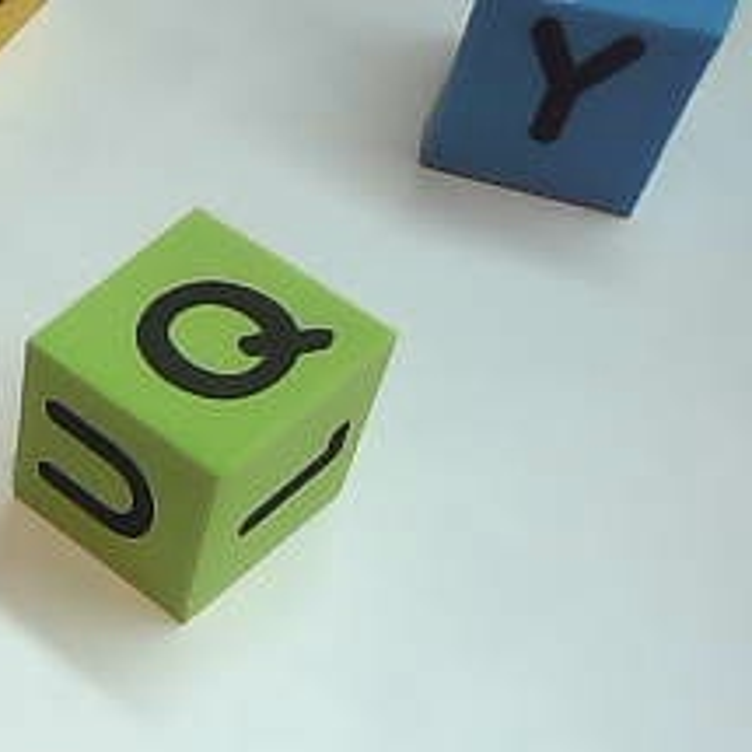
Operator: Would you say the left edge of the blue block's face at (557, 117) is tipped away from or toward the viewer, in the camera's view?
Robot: away
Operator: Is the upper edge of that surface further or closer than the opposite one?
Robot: closer
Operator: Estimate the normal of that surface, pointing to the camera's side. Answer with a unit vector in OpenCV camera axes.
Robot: x=-0.28, y=0.67, z=-0.69
